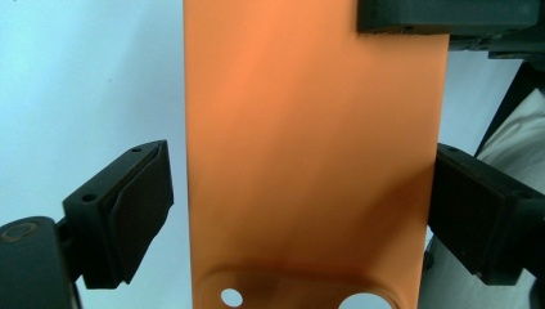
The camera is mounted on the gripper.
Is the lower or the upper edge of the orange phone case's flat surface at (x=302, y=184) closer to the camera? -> upper
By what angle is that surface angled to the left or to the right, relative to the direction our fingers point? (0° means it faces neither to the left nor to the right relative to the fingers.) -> 3 deg left
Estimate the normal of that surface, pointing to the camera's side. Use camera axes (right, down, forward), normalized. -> x=-0.05, y=0.25, z=-0.97
